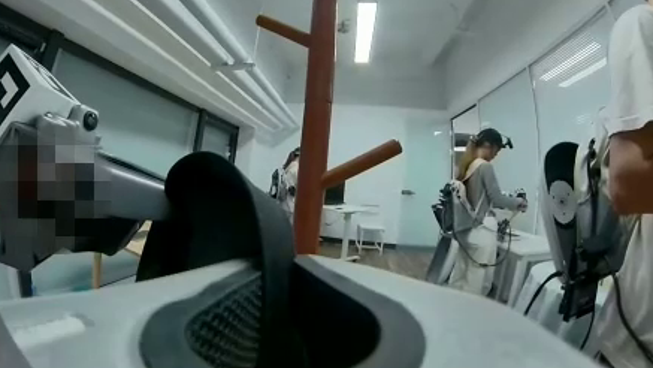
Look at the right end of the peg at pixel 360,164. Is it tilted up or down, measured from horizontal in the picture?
up
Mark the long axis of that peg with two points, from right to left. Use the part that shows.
400,143 and 320,183
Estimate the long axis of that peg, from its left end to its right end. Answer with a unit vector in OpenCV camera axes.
[0.88, -0.43, -0.20]
